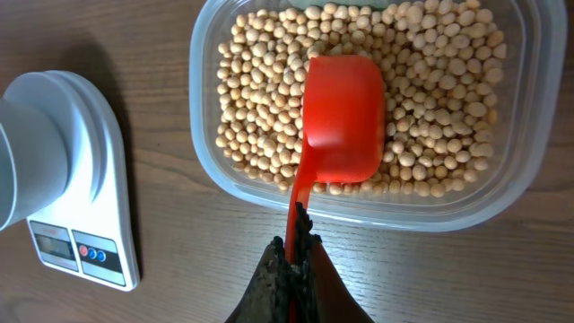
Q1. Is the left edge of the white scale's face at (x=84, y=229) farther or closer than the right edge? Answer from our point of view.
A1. farther

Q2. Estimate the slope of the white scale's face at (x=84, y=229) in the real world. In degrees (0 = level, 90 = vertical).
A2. 8 degrees

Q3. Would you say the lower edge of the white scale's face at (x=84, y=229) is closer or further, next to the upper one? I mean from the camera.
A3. further

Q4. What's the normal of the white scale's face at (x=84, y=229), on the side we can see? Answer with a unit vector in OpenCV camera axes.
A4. [-0.36, 0.29, -0.89]

